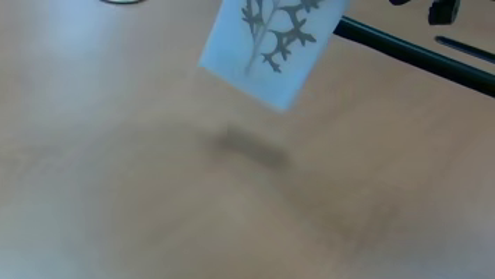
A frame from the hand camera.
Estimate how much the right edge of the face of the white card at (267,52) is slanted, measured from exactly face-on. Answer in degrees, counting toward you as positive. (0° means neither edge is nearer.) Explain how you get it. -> Normal (right, down, forward): x=-0.47, y=0.31, z=-0.83
Result: 28
